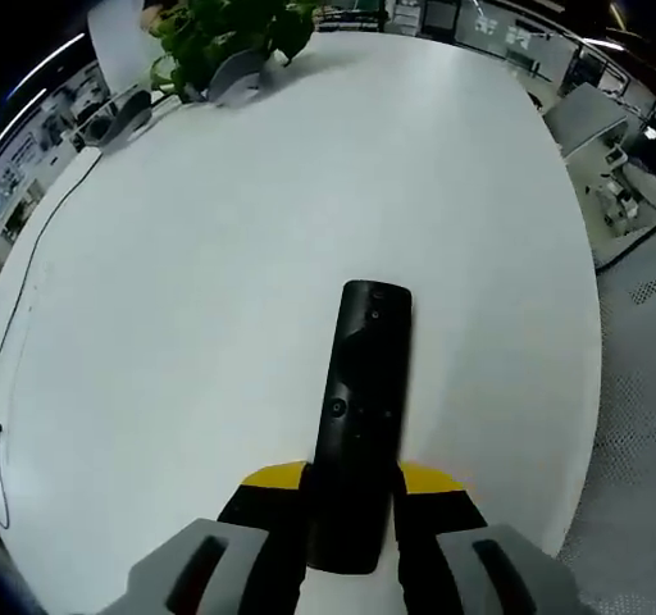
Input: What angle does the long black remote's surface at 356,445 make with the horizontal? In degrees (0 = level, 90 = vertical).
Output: 2°
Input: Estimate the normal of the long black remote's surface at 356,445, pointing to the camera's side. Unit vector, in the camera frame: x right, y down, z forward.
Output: x=-0.06, y=-0.40, z=-0.92
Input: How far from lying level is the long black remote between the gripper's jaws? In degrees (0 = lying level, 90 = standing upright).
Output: 1°
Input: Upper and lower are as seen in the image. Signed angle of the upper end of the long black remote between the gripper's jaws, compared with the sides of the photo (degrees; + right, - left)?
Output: 7
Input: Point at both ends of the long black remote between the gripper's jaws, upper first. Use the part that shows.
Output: 376,282 and 338,573
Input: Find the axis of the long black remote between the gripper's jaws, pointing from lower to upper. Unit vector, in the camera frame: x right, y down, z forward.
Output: x=0.16, y=-0.91, z=0.38
